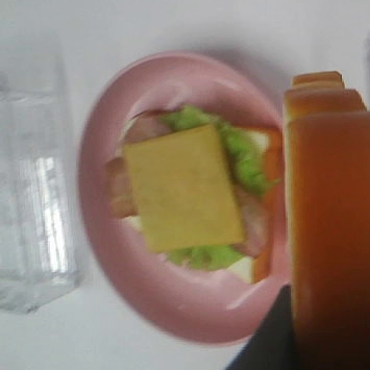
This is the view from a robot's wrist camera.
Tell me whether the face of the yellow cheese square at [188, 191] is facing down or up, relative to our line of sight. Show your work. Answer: Normal (right, down, forward): (-0.68, 0.15, -0.72)
Result: Down
